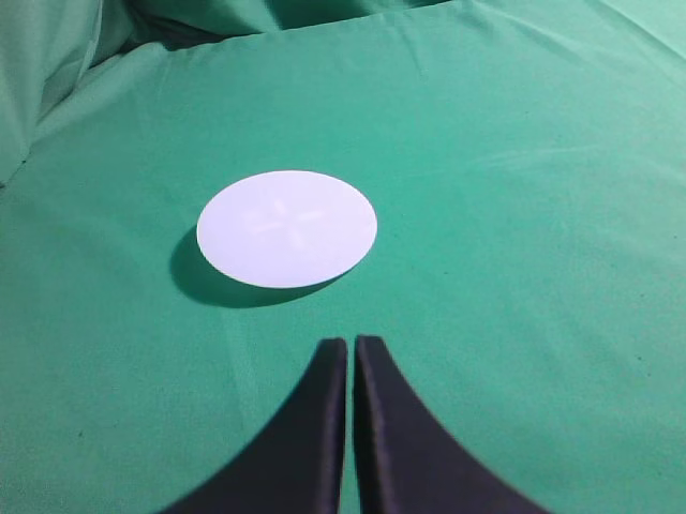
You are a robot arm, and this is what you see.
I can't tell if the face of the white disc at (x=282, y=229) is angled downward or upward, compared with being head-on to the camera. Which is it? Upward.
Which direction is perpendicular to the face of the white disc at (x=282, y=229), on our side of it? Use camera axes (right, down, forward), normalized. [-0.03, -0.72, -0.70]
